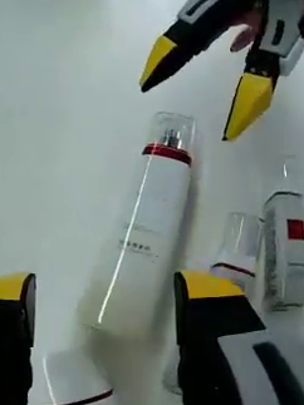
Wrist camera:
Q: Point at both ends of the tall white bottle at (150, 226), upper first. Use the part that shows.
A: (178, 115) and (114, 334)
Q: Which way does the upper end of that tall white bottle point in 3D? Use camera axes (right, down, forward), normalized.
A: x=0.24, y=-0.85, z=0.48
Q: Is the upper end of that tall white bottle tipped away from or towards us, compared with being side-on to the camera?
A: away
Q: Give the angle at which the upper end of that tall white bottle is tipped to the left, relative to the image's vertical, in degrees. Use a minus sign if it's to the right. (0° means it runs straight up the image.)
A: -16
